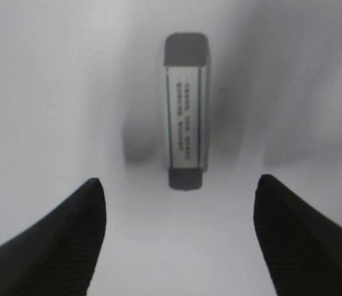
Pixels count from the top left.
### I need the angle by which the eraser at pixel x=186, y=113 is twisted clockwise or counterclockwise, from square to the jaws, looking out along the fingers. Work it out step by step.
Ends: lower x=185, y=190; upper x=187, y=33
Axis, upper to lower (right, down, forward): x=0.02, y=0.86, z=0.51
Fingers: x=0.01, y=-0.45, z=0.89
Result: 0 deg

